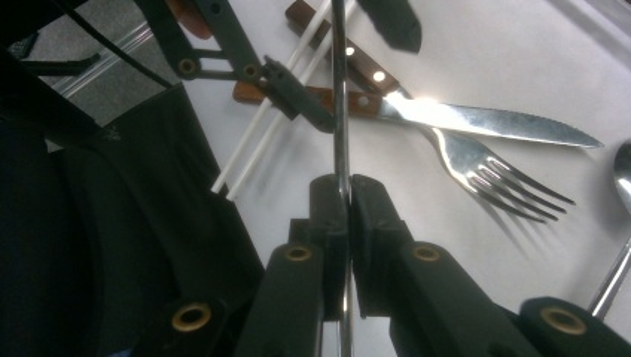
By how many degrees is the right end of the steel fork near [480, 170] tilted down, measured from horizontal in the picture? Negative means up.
38
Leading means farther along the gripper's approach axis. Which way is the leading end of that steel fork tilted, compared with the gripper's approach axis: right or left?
Left.
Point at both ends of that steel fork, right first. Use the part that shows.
[551, 224] and [420, 123]
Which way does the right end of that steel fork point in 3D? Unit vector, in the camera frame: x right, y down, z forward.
[0.67, 0.66, -0.34]
